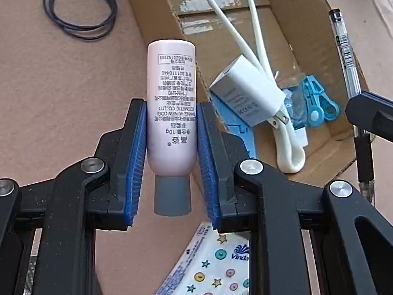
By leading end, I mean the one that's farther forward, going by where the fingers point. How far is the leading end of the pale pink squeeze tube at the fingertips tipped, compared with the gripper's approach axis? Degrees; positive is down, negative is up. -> -58
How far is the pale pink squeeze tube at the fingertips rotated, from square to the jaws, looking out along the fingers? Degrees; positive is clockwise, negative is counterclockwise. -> 0
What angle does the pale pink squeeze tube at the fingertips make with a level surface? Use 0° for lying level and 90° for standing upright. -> 14°
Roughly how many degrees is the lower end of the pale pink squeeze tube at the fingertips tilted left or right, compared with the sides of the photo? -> 0°
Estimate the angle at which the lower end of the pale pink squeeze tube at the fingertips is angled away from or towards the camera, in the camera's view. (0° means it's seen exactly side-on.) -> Away by 3°
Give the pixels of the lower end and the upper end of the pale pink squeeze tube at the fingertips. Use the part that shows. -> (x=171, y=216) and (x=172, y=38)
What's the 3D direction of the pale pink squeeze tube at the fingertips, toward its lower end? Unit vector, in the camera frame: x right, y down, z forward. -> x=0.01, y=0.99, z=0.11
